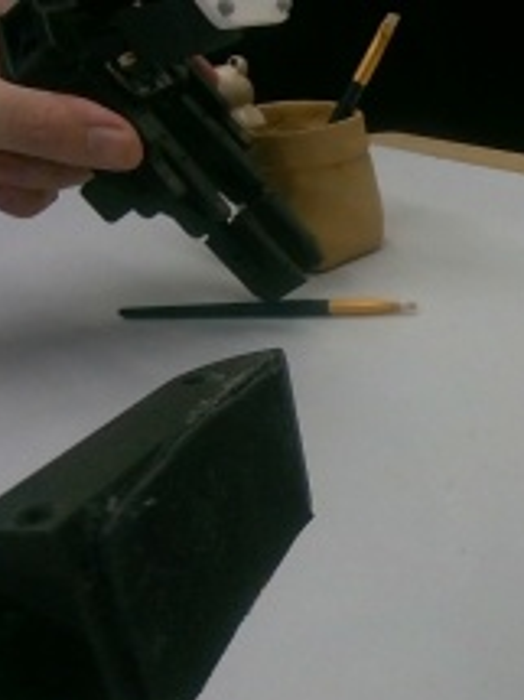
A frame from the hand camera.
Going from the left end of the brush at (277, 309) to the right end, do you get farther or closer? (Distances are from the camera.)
closer
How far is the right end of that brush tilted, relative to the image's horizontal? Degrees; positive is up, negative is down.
1
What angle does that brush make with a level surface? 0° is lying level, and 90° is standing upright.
1 degree
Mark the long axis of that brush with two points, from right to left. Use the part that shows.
(415, 306) and (118, 313)
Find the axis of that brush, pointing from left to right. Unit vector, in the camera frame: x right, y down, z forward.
x=0.88, y=-0.03, z=-0.48
